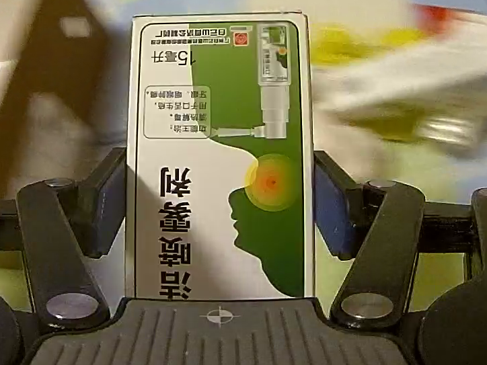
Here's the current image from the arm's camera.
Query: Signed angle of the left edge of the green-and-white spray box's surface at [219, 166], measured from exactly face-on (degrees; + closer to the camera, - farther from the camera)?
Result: -4
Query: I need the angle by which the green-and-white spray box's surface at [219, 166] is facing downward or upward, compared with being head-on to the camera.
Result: 5° up
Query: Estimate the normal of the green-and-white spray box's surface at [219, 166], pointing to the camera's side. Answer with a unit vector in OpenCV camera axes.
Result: x=-0.02, y=-0.05, z=-1.00
